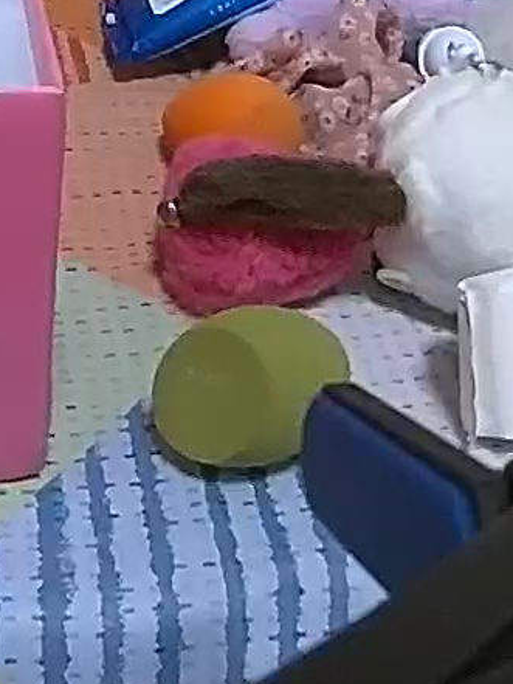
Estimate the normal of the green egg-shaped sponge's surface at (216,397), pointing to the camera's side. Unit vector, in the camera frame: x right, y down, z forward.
(-0.49, 0.09, -0.87)
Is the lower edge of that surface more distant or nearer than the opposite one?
More distant
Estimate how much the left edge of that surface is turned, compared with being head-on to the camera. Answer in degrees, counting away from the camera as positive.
31
